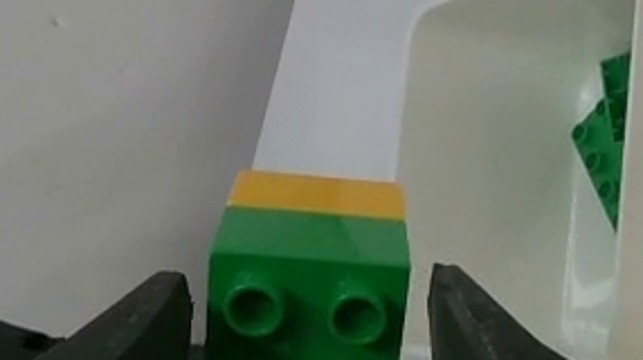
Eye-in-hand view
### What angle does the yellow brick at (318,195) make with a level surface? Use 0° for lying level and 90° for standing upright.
62°

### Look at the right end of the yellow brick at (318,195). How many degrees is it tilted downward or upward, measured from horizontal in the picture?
down by 5°

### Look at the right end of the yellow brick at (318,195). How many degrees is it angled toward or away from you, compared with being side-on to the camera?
0°

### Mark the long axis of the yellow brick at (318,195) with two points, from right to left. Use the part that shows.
(405,202) and (231,187)

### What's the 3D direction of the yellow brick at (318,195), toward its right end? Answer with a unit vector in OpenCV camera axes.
(1.00, 0.09, 0.00)

